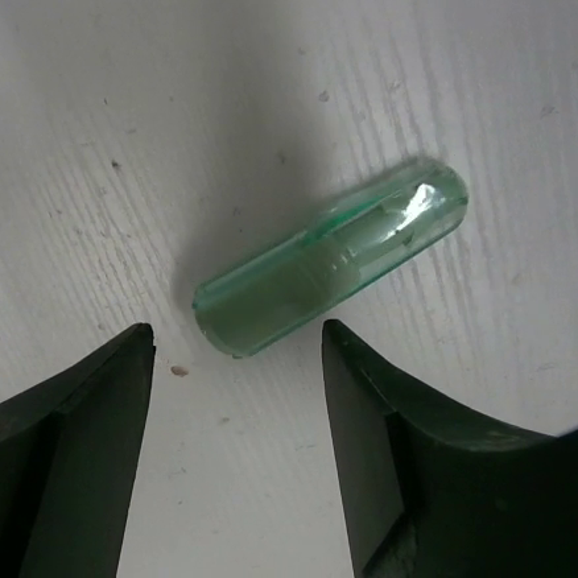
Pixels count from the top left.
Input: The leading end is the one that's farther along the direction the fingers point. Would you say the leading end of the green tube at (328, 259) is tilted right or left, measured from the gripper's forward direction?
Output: right
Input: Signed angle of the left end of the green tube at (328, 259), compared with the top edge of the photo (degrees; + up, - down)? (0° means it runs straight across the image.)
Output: -32
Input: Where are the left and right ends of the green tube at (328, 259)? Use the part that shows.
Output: (205, 336) and (460, 177)
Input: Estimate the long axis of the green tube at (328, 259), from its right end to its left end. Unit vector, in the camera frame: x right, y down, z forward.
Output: x=-0.85, y=0.53, z=0.00
